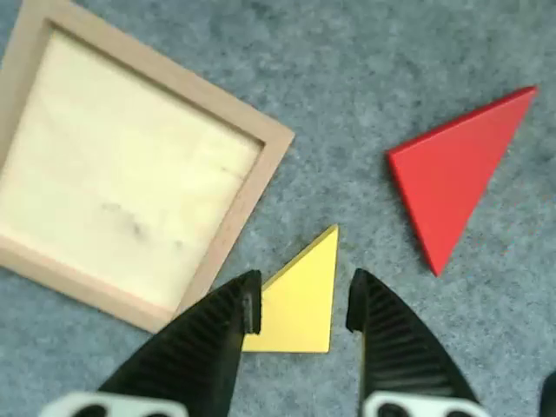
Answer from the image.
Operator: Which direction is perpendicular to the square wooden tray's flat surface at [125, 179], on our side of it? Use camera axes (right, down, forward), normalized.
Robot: (-0.01, 0.29, -0.96)
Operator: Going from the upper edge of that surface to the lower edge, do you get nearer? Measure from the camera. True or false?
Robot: false
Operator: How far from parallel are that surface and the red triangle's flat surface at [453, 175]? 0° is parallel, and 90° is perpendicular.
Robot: 2 degrees
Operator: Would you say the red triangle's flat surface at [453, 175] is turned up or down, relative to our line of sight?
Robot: down
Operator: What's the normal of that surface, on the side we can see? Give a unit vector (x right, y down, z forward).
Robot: (0.02, 0.31, -0.95)
